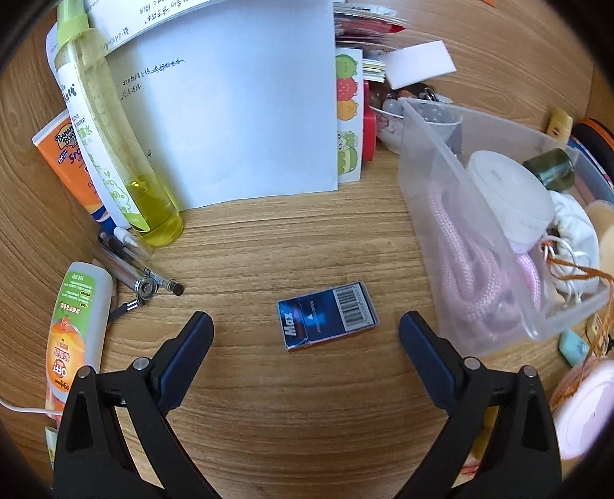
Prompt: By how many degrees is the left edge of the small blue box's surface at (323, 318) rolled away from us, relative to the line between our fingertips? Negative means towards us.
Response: 5

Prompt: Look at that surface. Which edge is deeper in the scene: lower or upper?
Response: the upper edge

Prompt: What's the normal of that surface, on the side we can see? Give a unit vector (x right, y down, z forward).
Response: (-0.07, -0.59, -0.80)

